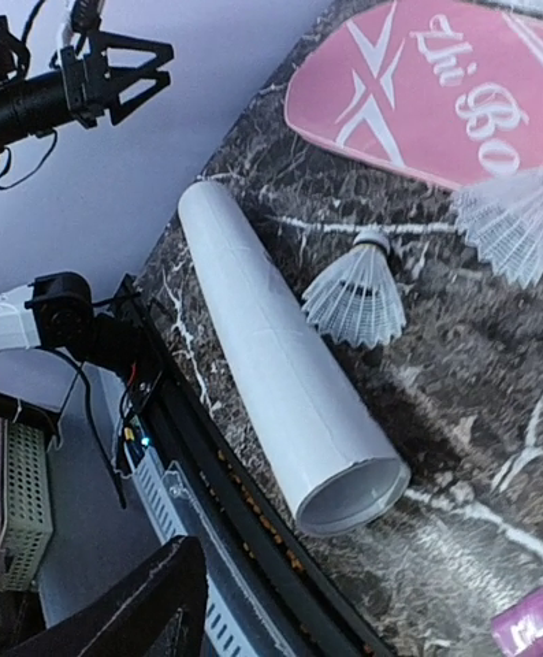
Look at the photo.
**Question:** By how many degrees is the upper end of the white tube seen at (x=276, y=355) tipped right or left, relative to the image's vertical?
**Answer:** left by 27 degrees

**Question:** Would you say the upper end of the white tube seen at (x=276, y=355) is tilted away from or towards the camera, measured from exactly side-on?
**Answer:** away from the camera

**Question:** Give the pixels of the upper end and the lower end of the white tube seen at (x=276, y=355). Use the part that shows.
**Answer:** (x=195, y=183) and (x=366, y=522)

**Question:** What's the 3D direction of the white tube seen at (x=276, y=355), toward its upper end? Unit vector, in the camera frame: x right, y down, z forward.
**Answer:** x=-0.31, y=-0.58, z=0.75

